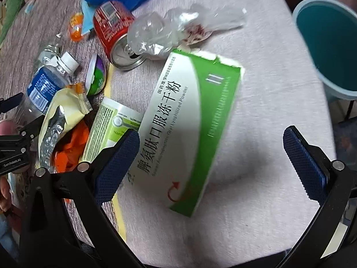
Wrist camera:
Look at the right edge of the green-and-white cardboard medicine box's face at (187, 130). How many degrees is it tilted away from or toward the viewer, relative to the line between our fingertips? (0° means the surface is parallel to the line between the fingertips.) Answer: 3° toward the viewer
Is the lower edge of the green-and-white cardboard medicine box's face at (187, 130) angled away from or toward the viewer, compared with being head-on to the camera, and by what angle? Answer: 4° toward the viewer
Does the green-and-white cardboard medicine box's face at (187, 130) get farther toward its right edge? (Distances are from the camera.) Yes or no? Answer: no
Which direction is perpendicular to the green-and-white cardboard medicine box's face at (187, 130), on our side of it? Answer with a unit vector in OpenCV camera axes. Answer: x=-0.22, y=-0.05, z=-0.97
